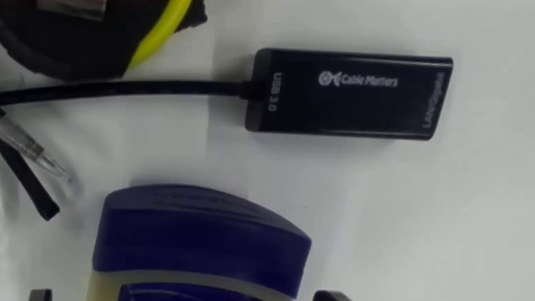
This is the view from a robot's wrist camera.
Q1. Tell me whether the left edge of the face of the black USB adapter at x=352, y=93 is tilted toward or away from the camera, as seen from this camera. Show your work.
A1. Normal (right, down, forward): [0.32, 0.14, -0.94]
Result: Toward.

